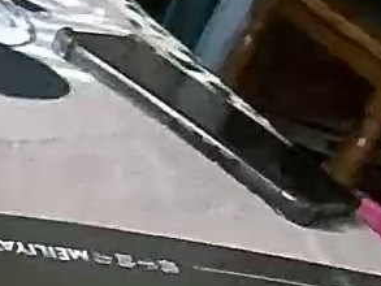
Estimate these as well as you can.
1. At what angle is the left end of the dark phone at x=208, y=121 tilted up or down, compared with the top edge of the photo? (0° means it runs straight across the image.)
Up by 36°
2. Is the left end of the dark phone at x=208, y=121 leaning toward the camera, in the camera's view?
No
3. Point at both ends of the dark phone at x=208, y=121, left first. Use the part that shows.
x=67, y=22 and x=344, y=226
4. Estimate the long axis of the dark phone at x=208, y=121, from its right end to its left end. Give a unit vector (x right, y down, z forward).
[-0.70, -0.54, 0.47]
